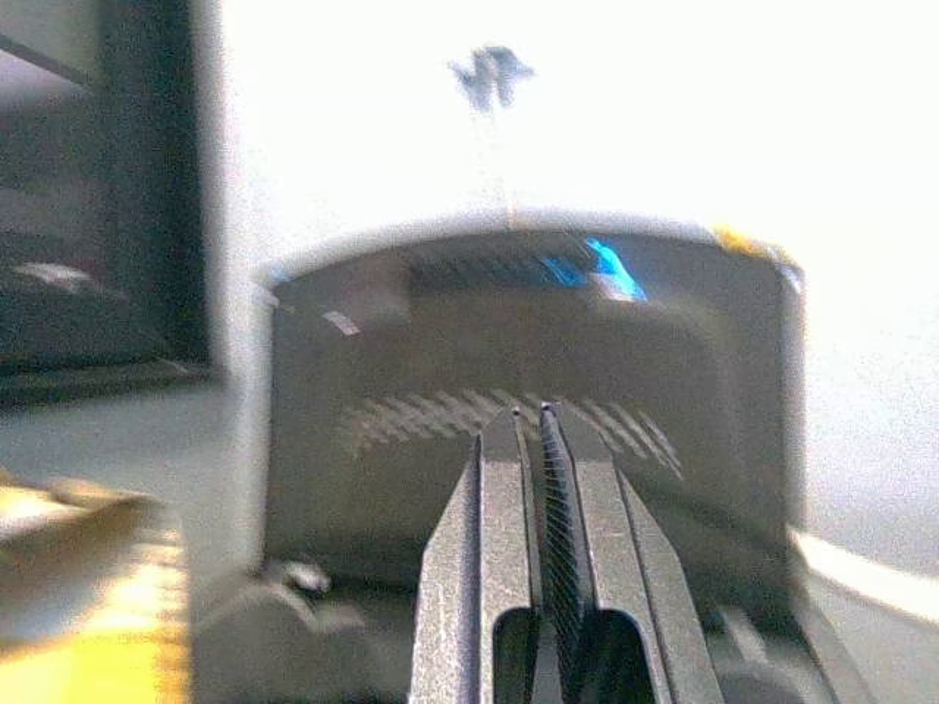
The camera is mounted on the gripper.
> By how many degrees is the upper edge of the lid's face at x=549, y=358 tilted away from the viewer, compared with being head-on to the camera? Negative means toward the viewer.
-4
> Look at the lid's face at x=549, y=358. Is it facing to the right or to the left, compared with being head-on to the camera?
to the left
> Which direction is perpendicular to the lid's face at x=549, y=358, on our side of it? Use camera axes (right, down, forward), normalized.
x=-0.28, y=0.05, z=-0.96
